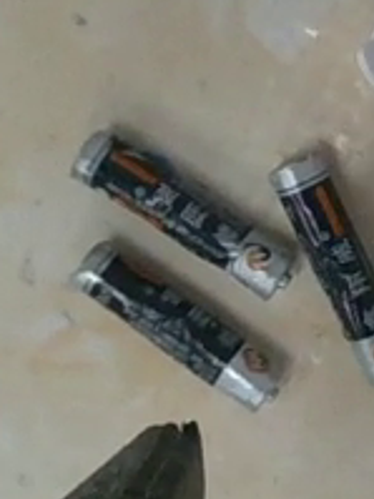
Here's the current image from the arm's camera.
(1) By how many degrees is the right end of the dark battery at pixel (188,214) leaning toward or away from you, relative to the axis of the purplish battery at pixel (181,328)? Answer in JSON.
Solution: {"direction": "toward", "degrees": 1}
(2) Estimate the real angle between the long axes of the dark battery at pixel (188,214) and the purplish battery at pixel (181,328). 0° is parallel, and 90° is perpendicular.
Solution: 2°.
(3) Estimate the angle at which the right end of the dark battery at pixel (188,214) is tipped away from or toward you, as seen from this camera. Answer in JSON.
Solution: {"direction": "toward", "degrees": 8}
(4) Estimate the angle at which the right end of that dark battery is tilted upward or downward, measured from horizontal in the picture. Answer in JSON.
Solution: {"direction": "down", "degrees": 34}
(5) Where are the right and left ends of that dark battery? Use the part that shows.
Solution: (289,282) and (84,143)
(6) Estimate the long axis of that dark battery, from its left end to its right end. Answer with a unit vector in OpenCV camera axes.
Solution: (0.82, 0.56, -0.11)
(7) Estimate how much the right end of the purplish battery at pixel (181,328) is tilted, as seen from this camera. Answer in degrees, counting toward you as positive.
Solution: 3
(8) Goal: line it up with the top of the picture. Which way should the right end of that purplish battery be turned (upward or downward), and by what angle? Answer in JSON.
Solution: {"turn": "up", "degrees": 36}
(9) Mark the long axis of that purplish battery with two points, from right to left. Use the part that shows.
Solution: (275,397) and (84,258)
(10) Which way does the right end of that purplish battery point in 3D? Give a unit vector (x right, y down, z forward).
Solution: (0.80, 0.59, -0.10)
